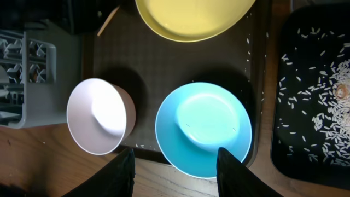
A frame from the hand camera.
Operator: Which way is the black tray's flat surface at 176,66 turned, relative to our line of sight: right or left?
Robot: Left
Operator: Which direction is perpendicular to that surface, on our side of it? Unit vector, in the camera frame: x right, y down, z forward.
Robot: [-0.33, 0.05, -0.94]
